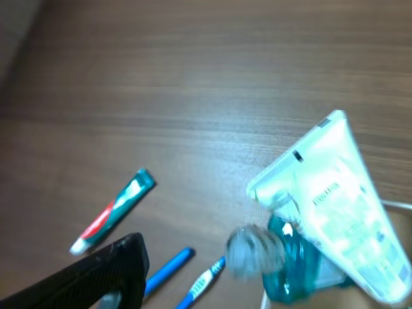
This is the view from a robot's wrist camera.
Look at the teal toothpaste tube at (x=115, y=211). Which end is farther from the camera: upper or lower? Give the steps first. Ends: upper (x=151, y=174); lower (x=73, y=254)
Axis, lower to upper (right, down, forward): [0.67, -0.73, -0.14]
Result: The lower end.
